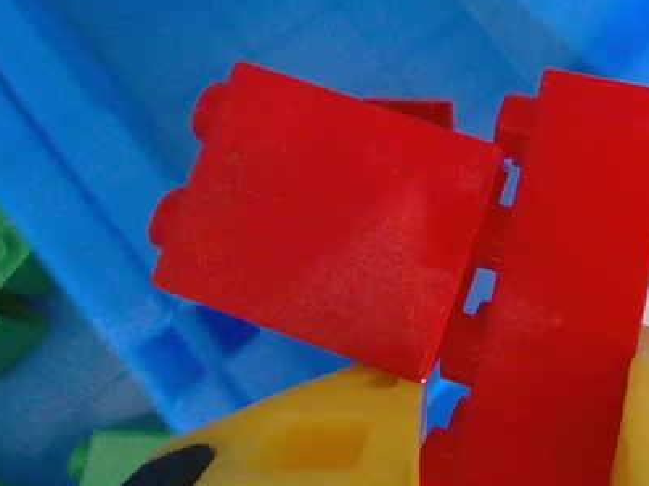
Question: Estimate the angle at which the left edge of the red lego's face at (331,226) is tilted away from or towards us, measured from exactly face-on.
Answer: away by 16°

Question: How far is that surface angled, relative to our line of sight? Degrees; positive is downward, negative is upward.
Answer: 1

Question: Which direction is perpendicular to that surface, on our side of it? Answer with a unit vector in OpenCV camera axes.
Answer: [-0.28, 0.04, -0.96]

